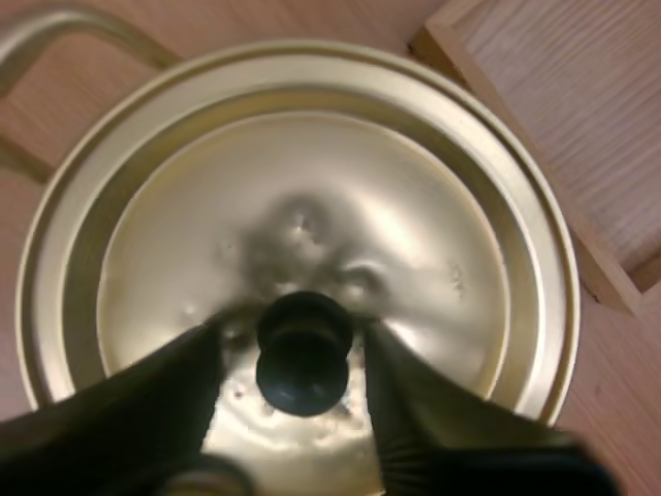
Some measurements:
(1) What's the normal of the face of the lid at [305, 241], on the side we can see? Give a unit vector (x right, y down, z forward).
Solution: [0.01, 0.14, -0.99]
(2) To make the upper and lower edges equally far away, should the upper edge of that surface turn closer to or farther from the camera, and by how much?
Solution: turn it 7 deg farther from the camera
